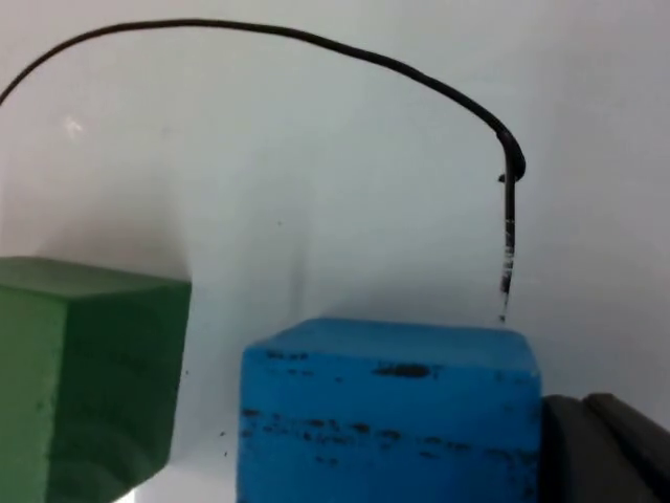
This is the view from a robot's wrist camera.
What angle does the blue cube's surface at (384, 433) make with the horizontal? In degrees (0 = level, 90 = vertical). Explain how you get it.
Normal (right, down, forward): [-0.25, -0.06, -0.97]
Up: [-0.22, -0.04, -0.97]
Result: 2 degrees
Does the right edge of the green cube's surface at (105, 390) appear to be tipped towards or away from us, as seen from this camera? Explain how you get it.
Normal (right, down, forward): [0.95, 0.13, -0.27]
Result: away
